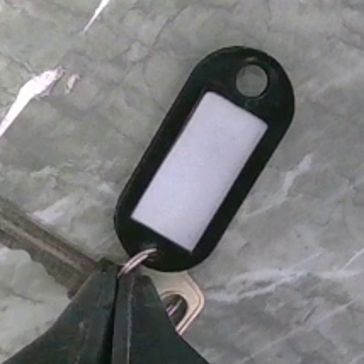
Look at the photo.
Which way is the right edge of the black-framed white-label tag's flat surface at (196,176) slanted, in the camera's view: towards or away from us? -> away
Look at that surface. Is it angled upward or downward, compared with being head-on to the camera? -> down
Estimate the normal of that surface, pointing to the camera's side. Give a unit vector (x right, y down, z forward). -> x=0.15, y=0.19, z=-0.97
